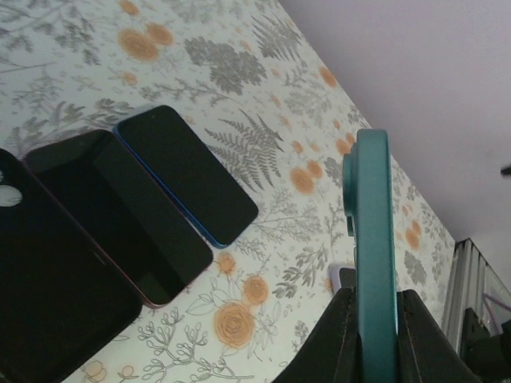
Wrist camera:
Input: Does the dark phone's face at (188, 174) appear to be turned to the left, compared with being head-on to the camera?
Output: No.
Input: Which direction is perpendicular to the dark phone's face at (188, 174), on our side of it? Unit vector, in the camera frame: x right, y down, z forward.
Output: x=0.59, y=-0.43, z=-0.68
